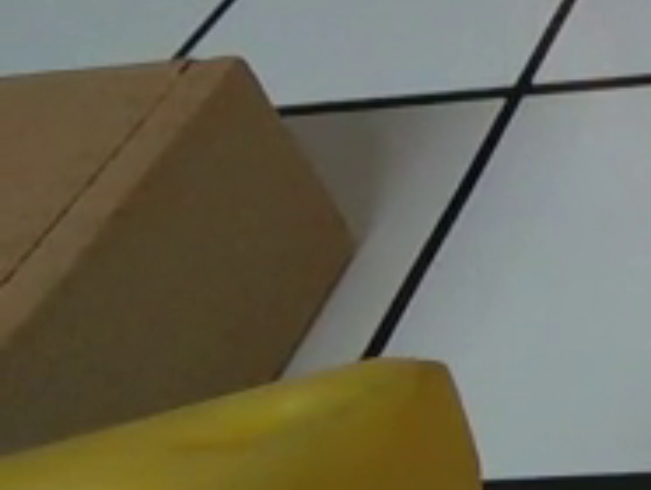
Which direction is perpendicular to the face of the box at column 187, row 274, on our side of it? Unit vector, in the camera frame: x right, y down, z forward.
(0.84, -0.01, -0.54)
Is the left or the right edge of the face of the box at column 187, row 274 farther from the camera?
Right
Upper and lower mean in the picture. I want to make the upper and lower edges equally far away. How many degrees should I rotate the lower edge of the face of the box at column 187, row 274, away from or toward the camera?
0 degrees
